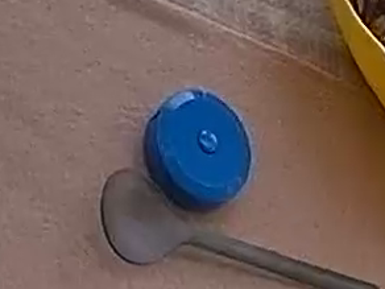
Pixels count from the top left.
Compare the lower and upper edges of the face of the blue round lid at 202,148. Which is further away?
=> Upper.
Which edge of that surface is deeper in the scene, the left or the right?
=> Right.
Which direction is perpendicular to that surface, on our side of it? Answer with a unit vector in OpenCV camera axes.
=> [0.53, -0.40, -0.75]
